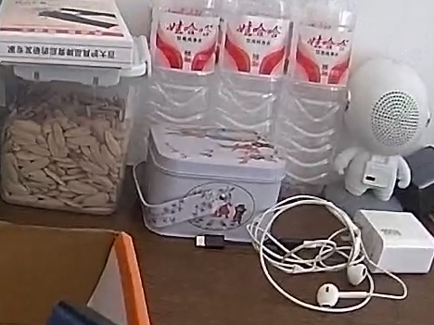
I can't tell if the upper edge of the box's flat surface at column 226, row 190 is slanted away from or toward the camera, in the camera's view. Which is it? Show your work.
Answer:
Normal (right, down, forward): [0.24, 0.27, -0.93]
Result: Toward
